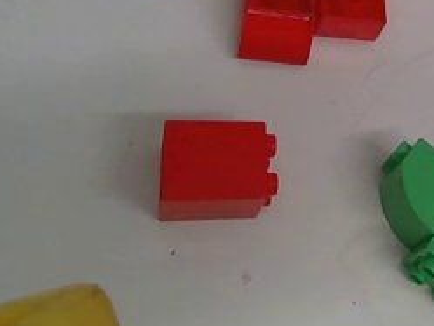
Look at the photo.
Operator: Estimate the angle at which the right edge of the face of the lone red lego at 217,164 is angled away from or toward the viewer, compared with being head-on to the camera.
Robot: Away from the viewer by 5 degrees.
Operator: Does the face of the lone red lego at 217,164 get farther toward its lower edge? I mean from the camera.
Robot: No.
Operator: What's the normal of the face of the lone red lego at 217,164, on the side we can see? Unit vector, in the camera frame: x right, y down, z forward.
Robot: [0.08, -0.26, -0.96]
